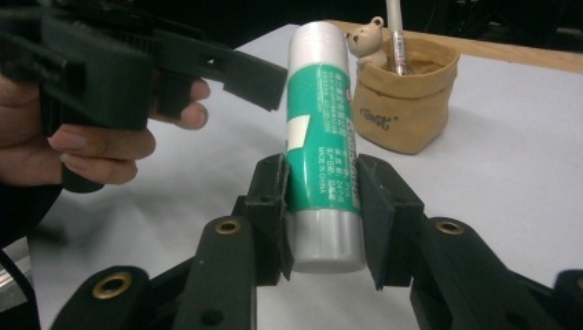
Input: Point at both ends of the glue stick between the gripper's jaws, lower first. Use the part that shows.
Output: 322,272 and 318,22
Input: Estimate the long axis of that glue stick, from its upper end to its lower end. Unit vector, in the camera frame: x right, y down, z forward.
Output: [-0.03, 0.91, -0.41]
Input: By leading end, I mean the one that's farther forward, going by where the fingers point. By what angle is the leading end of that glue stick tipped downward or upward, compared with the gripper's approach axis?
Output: Up by 48 degrees
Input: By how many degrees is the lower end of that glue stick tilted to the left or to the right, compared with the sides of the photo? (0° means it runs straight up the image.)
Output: Right by 1 degree
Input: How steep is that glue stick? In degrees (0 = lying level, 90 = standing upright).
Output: 24 degrees
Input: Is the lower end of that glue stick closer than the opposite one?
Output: Yes
